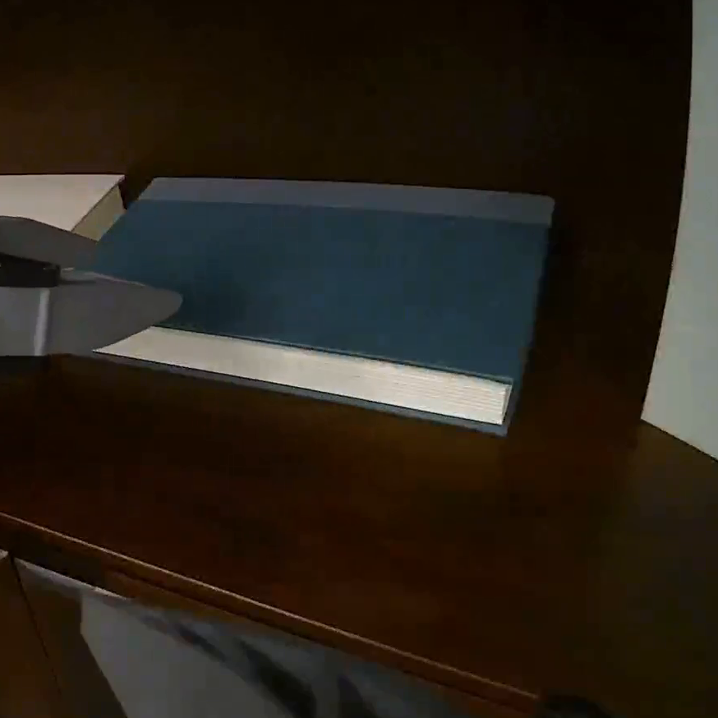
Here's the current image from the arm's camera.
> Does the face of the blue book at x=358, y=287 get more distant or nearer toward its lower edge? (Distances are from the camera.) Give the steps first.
Normal (right, down, forward): [-0.01, -0.77, -0.63]
Result: Nearer
